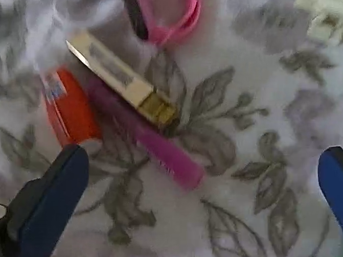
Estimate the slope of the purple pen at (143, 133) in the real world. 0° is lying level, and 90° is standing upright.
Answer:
4°
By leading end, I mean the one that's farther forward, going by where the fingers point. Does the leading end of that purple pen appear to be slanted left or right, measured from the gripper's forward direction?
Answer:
left
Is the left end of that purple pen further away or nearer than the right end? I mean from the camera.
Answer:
further away
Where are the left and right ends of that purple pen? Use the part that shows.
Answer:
(89, 81) and (199, 183)
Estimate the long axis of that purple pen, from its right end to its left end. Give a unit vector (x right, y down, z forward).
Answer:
(-0.74, -0.65, 0.17)
